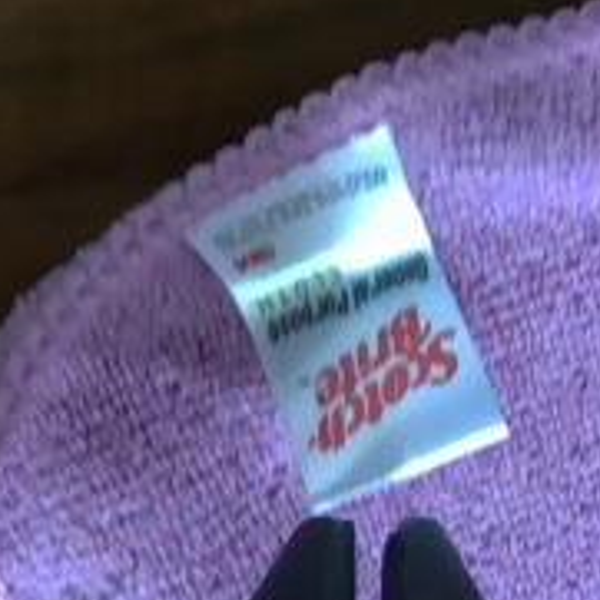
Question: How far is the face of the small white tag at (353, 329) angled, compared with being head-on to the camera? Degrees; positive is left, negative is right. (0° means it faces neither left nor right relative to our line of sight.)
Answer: -14

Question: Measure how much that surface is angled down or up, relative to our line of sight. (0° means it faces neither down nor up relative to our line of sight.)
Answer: 21 degrees down

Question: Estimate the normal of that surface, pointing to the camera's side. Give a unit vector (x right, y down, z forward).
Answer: x=0.18, y=0.33, z=-0.93

